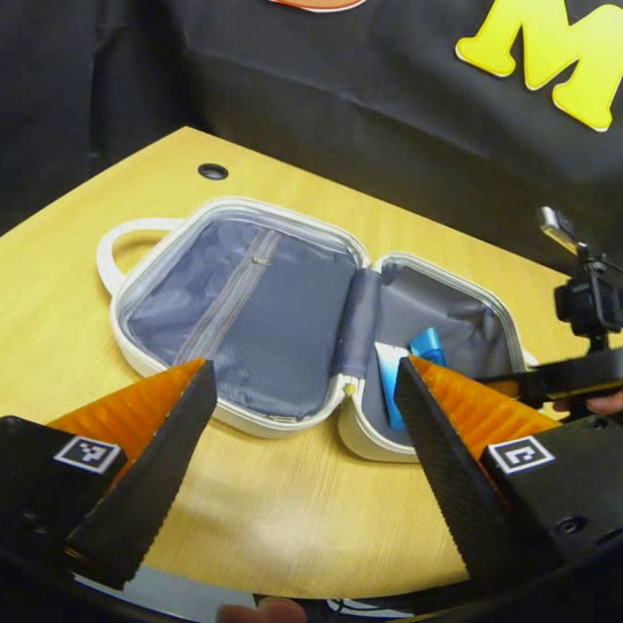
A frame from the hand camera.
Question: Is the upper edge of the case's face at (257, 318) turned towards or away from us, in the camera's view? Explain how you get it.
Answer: Normal (right, down, forward): x=0.36, y=-0.58, z=-0.73
Result: Away.

